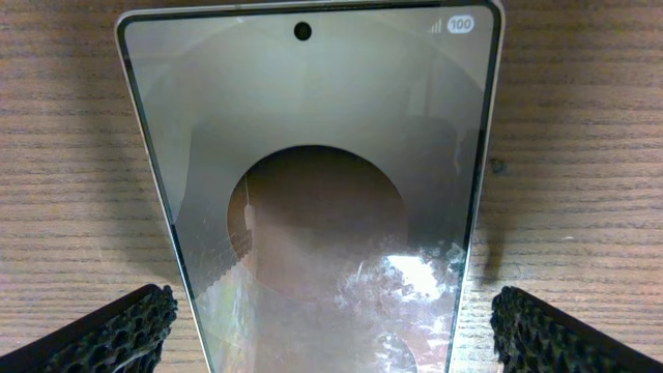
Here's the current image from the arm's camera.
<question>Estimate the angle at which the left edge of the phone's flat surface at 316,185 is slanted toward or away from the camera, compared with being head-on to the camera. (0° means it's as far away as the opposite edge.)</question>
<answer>5 deg away</answer>
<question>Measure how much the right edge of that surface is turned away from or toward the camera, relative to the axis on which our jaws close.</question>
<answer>1 deg toward</answer>
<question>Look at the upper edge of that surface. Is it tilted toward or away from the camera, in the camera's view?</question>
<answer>toward</answer>
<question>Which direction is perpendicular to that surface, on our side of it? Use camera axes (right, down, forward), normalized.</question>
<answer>[-0.03, 0.41, -0.91]</answer>
